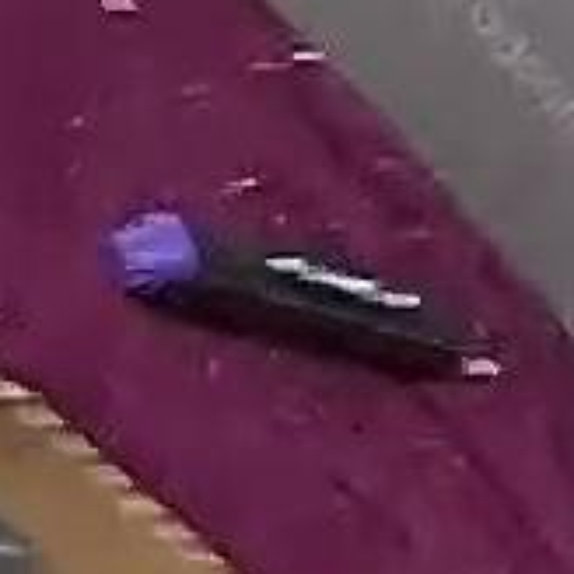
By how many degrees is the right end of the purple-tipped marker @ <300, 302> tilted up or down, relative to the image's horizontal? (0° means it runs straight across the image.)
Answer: 17 deg down
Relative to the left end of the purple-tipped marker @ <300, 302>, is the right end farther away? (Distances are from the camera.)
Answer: yes
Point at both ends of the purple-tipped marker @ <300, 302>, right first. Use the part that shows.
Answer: <497, 361> and <103, 242>
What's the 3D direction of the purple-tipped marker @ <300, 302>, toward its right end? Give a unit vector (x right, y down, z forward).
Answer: x=0.47, y=0.14, z=0.87
